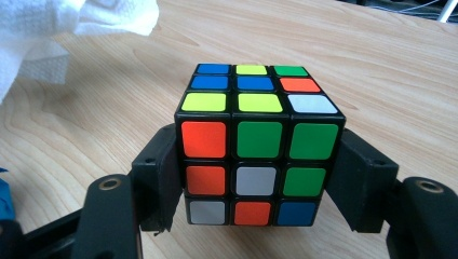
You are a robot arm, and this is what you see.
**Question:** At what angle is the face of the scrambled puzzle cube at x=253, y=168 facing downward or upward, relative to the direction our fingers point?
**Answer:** 12° down

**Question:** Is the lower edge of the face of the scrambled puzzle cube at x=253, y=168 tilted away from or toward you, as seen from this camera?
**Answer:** Away

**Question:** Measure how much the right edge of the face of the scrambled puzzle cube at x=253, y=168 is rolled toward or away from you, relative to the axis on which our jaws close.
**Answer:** 2° toward

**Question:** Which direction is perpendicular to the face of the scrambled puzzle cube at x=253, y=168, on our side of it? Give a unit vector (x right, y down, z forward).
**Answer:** (-0.03, 0.48, -0.88)

